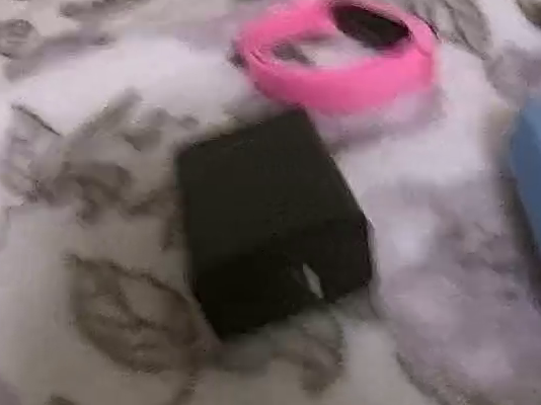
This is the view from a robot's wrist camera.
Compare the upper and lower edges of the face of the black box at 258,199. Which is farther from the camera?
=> Upper
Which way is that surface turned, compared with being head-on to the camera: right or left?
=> Left
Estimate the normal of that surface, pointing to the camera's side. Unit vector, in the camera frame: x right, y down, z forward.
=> [-0.21, -0.70, -0.68]
